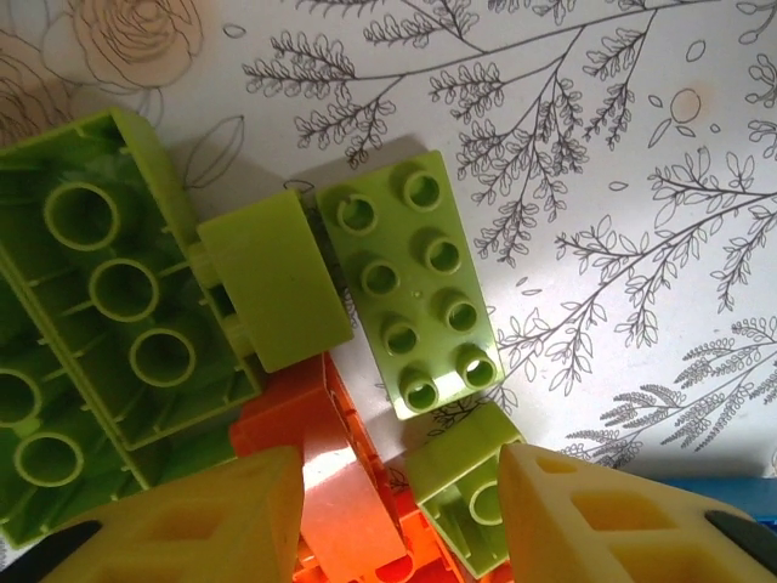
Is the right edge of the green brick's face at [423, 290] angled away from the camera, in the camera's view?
Yes
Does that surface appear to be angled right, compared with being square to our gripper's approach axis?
Yes
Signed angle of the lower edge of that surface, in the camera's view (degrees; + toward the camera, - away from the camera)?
-14
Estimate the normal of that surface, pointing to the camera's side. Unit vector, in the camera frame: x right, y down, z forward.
x=0.15, y=0.24, z=-0.96
